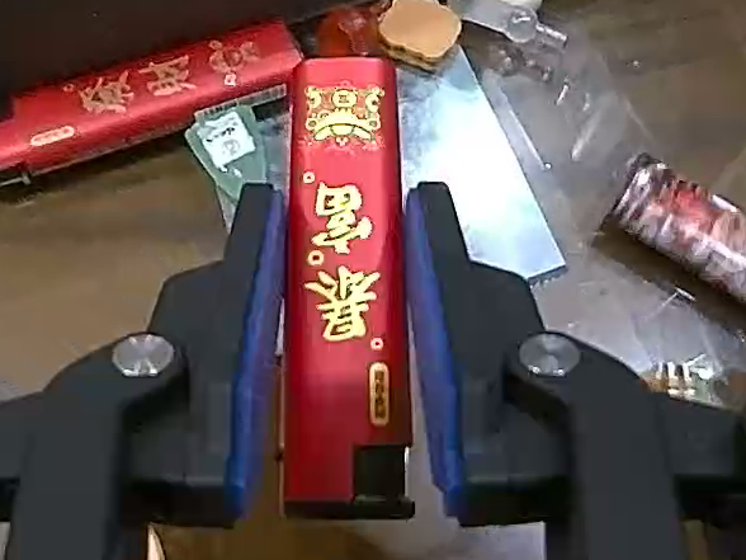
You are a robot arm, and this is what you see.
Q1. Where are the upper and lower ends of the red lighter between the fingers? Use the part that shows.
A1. 339,58 and 346,517

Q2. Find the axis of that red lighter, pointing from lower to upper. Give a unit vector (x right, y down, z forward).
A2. x=-0.03, y=-0.96, z=0.29

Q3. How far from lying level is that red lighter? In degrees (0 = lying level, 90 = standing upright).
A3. 3°.

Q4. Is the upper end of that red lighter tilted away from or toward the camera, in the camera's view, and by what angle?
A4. Away by 17°.

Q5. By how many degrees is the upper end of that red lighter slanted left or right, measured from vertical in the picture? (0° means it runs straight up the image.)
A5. Left by 1°.

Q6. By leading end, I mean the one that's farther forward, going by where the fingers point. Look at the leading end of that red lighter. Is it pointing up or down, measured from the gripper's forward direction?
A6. Up.

